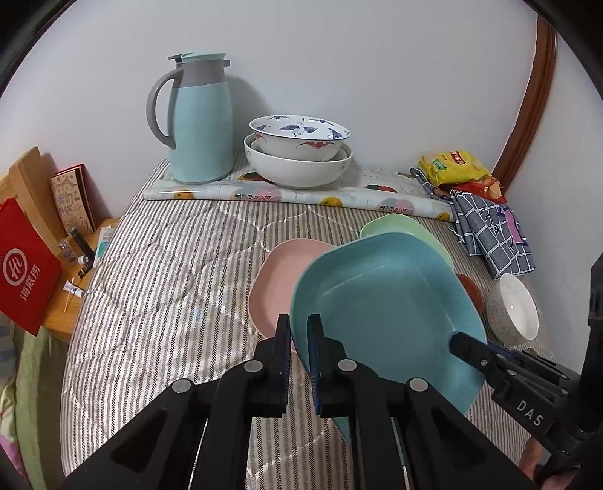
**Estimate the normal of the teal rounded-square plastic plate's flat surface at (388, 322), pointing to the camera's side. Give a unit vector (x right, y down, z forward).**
x=0.16, y=-0.53, z=-0.84

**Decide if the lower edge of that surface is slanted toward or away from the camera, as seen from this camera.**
Toward

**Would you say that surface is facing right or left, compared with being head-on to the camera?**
Right

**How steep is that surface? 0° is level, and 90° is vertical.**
10 deg

